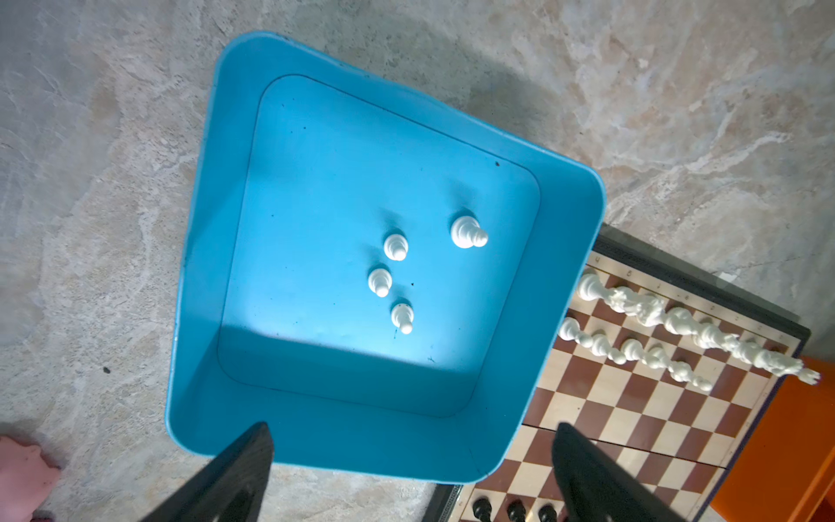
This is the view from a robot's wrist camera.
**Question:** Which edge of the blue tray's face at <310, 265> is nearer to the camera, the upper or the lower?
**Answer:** the upper edge

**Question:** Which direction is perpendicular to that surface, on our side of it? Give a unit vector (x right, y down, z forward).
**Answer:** x=0.19, y=0.23, z=-0.95

